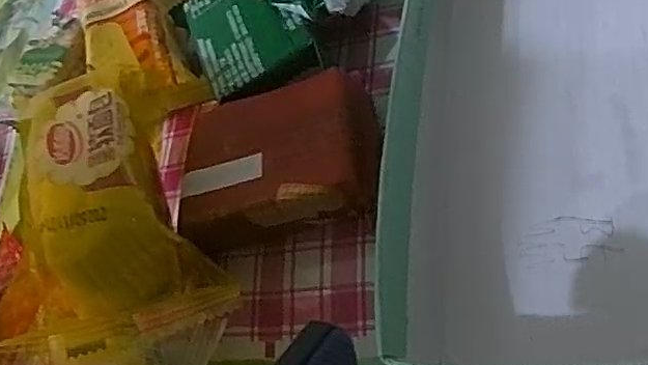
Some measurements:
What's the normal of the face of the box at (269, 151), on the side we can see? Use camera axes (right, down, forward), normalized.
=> x=-0.42, y=-0.37, z=-0.83
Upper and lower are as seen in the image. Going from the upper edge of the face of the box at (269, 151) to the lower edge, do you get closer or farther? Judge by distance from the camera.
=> Closer.
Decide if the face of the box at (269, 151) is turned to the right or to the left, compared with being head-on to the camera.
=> Left.
